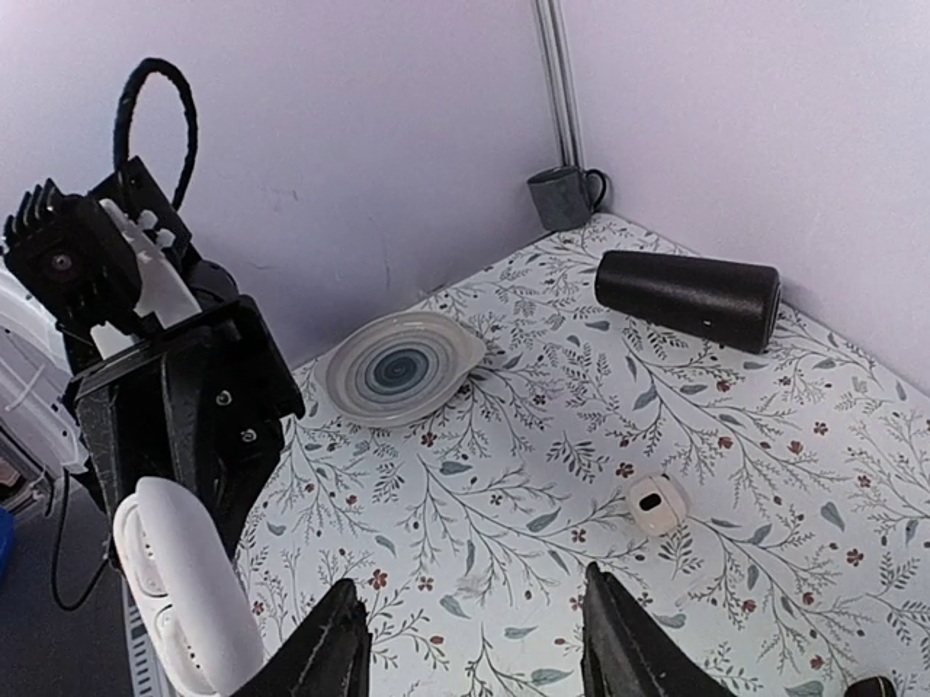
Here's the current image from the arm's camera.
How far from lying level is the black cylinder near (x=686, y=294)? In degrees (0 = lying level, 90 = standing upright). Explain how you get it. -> Ends: right (x=777, y=314); left (x=596, y=277)
Axis, left to right (right, down, forward): x=0.71, y=0.23, z=-0.67
Up: x=-0.22, y=-0.72, z=-0.65
Result: 6°.
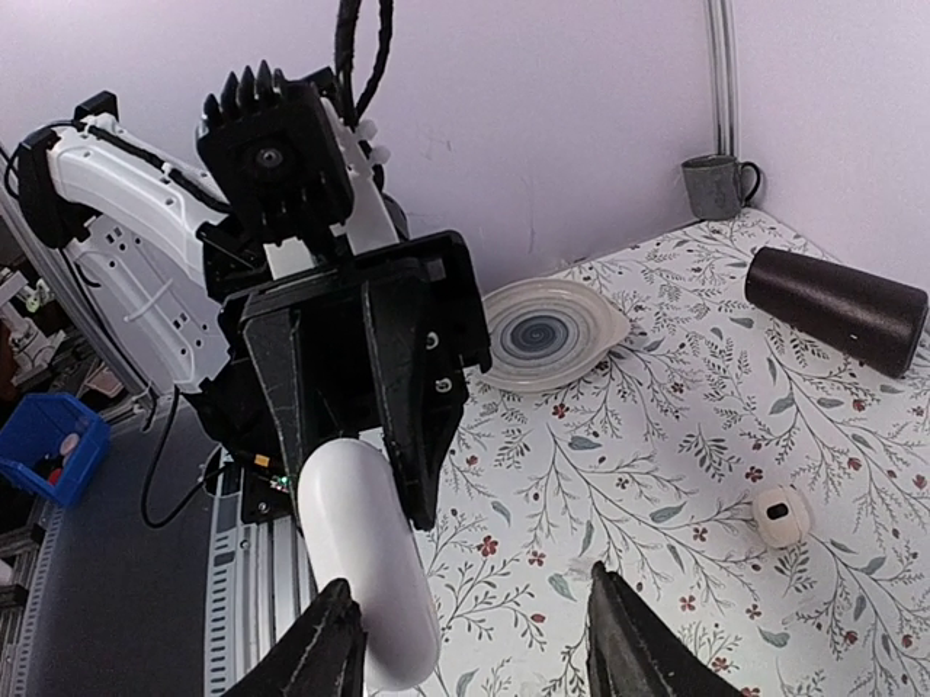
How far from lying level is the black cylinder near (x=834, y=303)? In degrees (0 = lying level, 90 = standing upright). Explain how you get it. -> Ends: right (x=918, y=342); left (x=749, y=269)
Axis, left to right (right, down, forward): x=0.50, y=0.40, z=-0.77
Up: x=-0.25, y=-0.72, z=-0.64
Result: 5°.
